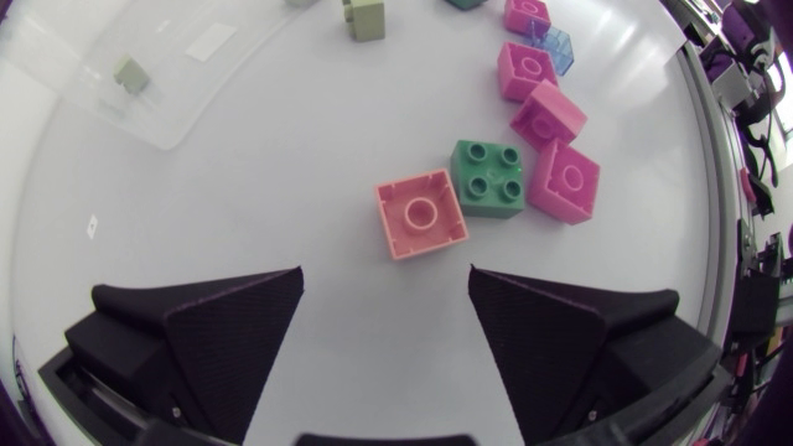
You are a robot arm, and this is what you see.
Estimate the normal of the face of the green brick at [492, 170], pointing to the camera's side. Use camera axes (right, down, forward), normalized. (-0.04, -0.18, -0.98)
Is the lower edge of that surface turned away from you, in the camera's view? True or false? False
